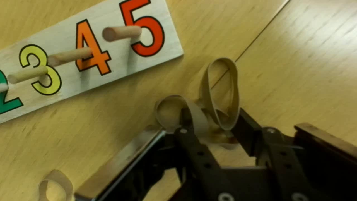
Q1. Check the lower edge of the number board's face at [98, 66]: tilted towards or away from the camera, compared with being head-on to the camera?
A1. Away from the camera

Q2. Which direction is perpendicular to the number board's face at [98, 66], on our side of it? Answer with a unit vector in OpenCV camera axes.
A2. (-0.07, 0.33, -0.94)

